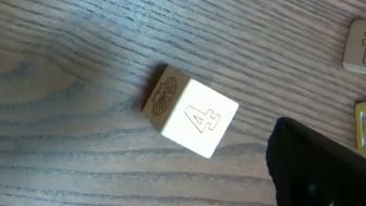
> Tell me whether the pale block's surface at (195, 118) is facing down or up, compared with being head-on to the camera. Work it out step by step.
Normal (right, down, forward): [0.40, 0.29, -0.87]
Result: Down.
